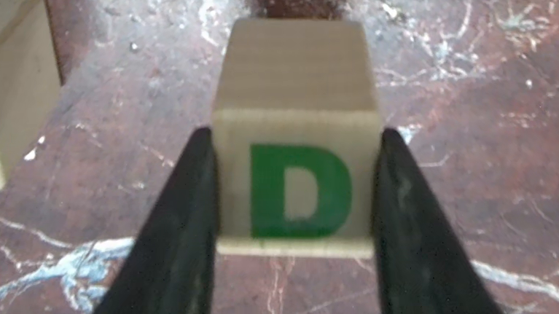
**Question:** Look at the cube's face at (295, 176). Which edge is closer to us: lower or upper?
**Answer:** the upper edge

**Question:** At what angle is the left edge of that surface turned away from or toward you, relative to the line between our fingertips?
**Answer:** 1° away from me

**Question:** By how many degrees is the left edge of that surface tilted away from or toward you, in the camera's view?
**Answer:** 1° away from me

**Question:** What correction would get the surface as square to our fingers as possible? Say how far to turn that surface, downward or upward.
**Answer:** turn it 16° downward

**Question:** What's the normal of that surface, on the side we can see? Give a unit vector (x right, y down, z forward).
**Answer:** (-0.04, 0.62, -0.78)

